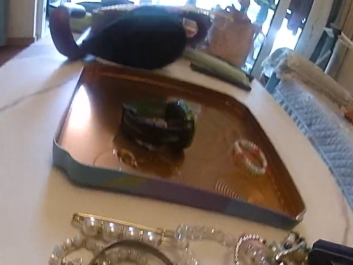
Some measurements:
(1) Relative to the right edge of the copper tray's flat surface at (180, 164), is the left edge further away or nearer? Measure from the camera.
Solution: nearer
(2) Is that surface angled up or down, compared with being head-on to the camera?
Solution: up
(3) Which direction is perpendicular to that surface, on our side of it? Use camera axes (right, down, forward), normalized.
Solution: (0.33, -0.82, -0.47)
